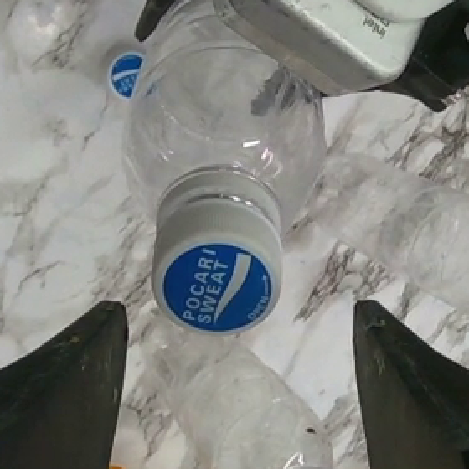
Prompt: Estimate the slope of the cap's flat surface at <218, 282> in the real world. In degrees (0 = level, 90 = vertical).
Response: 27°

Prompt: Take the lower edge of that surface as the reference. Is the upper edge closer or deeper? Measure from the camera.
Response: Closer

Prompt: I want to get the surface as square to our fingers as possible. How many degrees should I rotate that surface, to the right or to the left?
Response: Turn it left by 3°

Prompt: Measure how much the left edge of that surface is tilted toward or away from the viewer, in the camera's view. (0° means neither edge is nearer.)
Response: 0°

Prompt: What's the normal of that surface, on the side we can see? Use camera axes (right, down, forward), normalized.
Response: [0.02, 0.50, -0.86]

